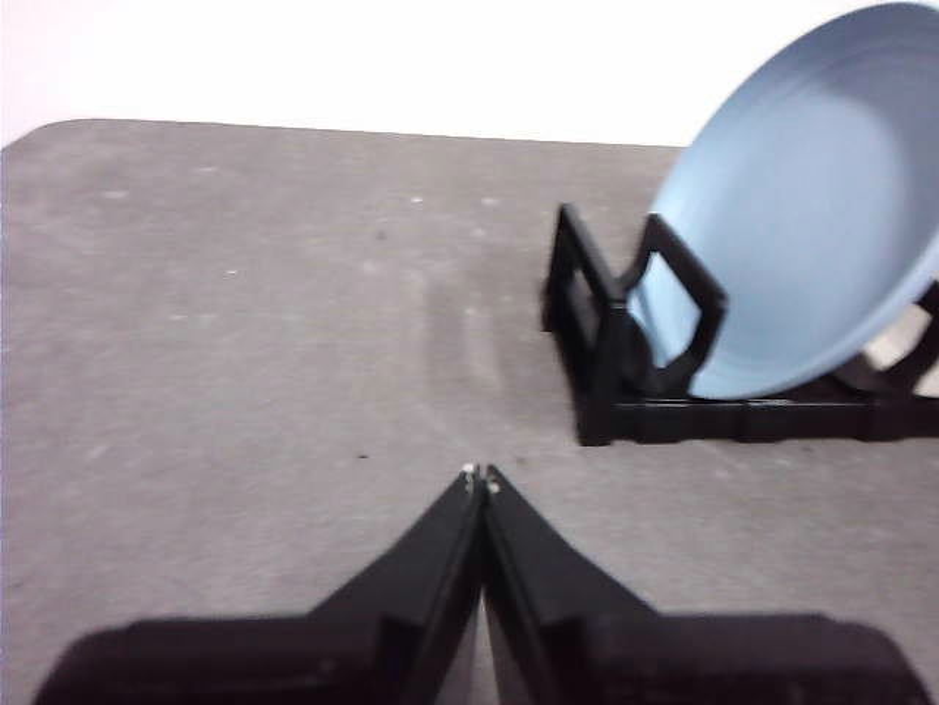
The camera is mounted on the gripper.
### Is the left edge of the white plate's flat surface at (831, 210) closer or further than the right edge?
Further.

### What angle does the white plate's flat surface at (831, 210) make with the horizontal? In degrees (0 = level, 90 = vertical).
66°.

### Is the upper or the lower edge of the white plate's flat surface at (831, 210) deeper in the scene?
Upper.

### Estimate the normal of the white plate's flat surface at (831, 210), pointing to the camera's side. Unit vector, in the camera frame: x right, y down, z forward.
[-0.88, -0.33, -0.34]

